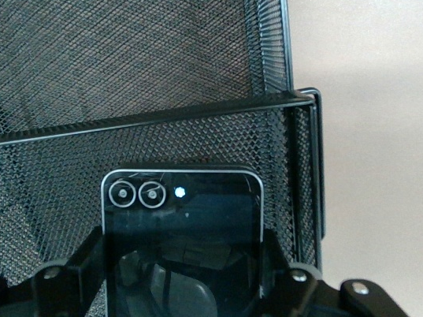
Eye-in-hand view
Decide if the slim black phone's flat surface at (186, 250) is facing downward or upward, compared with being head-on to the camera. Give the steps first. Normal (right, down, forward): (-0.01, 0.13, -0.99)
Result: Down
